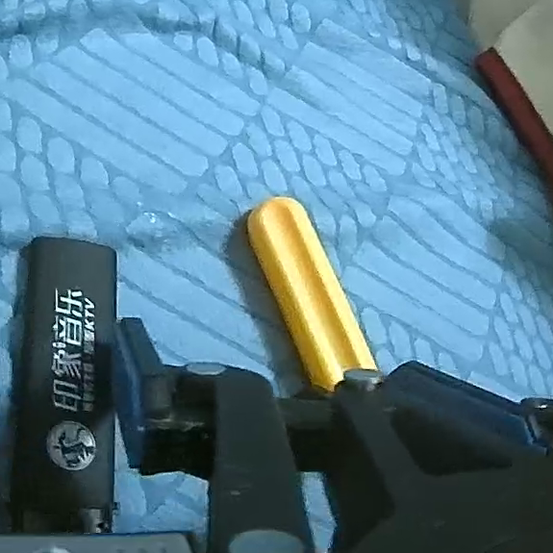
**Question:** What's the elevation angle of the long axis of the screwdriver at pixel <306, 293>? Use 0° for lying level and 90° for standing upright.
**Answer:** 1°

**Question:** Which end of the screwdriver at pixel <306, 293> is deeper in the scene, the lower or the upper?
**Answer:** Upper

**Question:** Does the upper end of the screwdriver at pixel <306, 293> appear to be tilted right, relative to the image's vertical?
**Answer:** No

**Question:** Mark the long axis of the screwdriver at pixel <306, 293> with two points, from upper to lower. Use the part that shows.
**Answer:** <266, 200> and <343, 386>

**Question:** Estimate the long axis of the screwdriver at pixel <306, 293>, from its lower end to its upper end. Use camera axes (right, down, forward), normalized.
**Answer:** x=-0.38, y=-0.89, z=0.26

